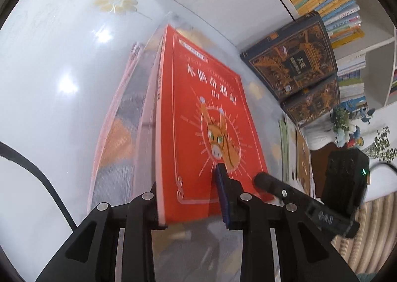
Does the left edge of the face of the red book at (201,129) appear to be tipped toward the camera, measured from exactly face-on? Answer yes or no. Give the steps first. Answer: Normal (right, down, forward): (0.67, -0.35, -0.65)
Result: Yes
